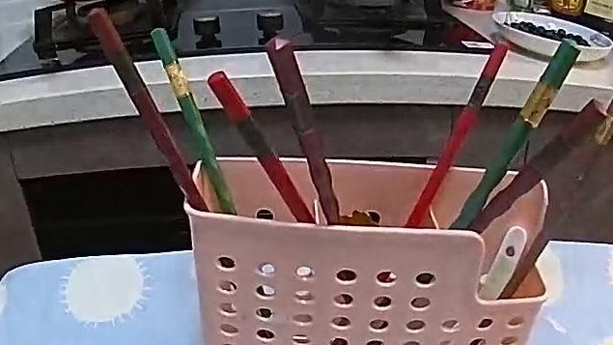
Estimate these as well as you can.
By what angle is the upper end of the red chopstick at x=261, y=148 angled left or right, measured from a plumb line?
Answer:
left by 26°
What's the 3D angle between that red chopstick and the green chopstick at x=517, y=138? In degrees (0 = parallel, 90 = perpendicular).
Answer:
46°
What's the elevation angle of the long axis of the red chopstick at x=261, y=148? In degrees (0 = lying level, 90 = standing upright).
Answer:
63°
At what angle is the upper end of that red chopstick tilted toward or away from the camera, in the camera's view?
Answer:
toward by 28°
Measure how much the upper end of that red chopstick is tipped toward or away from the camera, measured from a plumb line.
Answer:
toward by 7°
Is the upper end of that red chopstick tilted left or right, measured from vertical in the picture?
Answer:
left
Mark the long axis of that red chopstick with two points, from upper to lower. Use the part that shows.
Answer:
x=212, y=73 and x=308, y=225
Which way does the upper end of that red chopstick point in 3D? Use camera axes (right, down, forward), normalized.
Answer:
x=-0.42, y=-0.74, z=-0.52
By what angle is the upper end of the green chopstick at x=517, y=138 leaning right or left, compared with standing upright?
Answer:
right by 21°
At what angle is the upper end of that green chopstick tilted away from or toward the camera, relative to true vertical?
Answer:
away by 1°
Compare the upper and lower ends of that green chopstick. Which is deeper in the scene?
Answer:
lower
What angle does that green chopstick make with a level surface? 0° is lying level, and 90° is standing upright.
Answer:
69°
